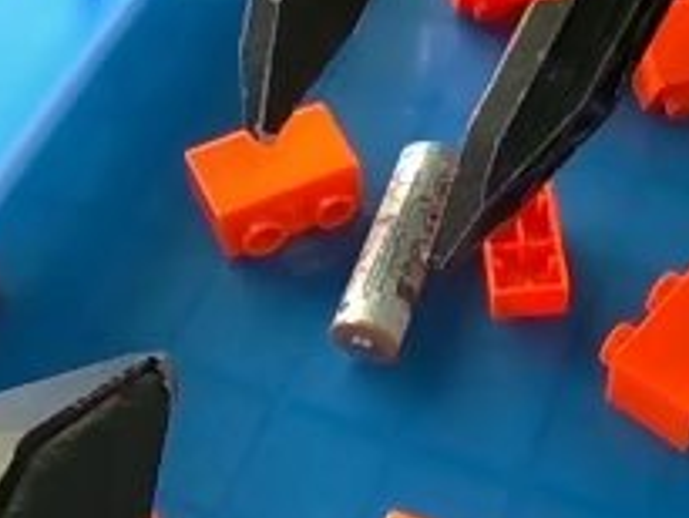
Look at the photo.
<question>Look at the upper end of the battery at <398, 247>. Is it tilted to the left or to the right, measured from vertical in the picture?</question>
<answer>Right.</answer>
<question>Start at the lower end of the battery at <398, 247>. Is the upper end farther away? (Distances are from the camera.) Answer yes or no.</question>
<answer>Yes.</answer>
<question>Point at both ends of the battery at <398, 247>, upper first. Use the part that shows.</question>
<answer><436, 142> and <360, 353></answer>
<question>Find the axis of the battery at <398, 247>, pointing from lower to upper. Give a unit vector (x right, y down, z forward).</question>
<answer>x=0.30, y=-0.79, z=0.54</answer>
